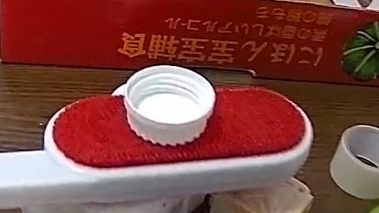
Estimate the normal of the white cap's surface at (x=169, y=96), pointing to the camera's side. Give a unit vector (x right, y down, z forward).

[0.08, -0.64, -0.76]

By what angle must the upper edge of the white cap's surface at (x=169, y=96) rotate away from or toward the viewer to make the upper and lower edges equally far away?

Turn it 41° toward the viewer.

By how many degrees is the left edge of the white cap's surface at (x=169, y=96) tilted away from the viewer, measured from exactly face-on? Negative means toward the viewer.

-4

